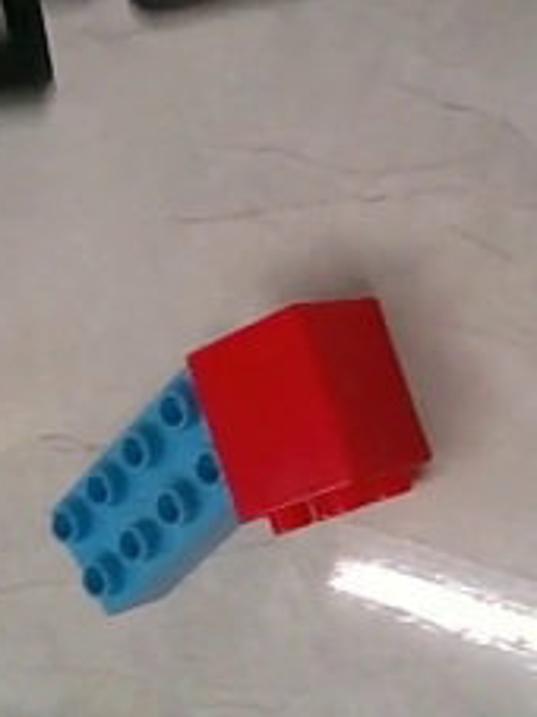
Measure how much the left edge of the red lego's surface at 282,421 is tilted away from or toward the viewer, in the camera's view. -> Away by 37°
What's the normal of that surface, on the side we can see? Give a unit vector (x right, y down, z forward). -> x=-0.60, y=0.09, z=-0.79
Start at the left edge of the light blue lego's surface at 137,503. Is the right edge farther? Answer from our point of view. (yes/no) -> No
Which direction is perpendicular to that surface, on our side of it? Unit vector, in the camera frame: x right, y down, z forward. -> x=-0.61, y=0.08, z=-0.79
